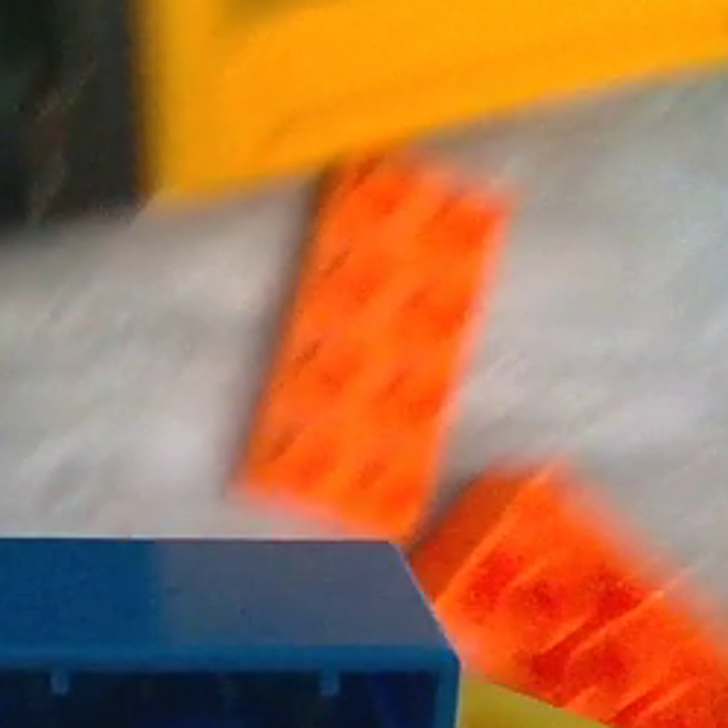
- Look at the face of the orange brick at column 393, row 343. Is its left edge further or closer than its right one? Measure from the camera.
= Closer.
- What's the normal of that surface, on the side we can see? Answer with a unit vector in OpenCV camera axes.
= [0.30, -0.07, -0.95]
